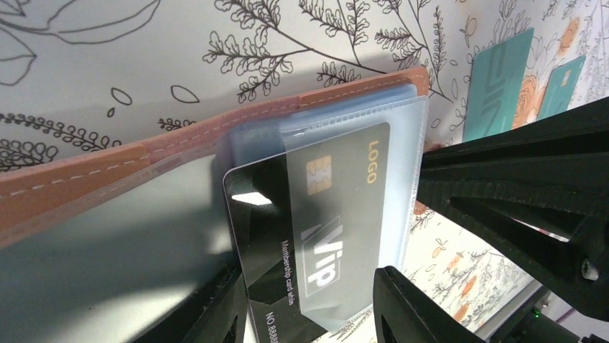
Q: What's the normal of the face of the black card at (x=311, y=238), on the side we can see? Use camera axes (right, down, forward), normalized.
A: [0.56, 0.35, -0.75]
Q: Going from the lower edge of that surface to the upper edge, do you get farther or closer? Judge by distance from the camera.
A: closer
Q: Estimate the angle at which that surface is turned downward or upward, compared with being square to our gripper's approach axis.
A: down by 1°
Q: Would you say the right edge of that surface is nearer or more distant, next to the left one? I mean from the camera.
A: more distant
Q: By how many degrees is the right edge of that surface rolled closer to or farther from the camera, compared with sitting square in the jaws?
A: farther by 35°
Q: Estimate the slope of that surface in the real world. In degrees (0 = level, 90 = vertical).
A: 2°
